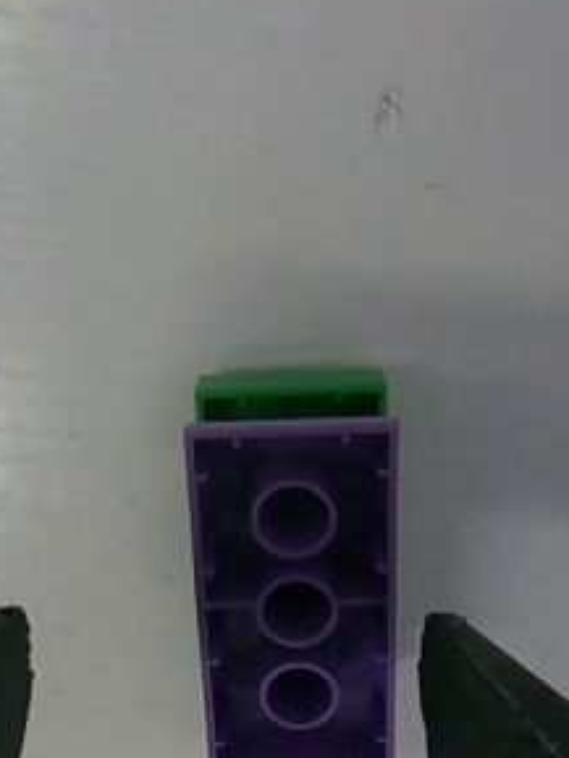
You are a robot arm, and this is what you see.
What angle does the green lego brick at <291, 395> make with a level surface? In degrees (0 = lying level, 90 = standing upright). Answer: 2°
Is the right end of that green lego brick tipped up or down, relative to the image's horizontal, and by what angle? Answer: up by 2°
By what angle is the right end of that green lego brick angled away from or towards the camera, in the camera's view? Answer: towards by 3°
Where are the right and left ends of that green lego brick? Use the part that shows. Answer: <386, 392> and <197, 397>
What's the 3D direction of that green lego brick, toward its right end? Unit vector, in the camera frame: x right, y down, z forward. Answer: (1.00, -0.03, -0.06)
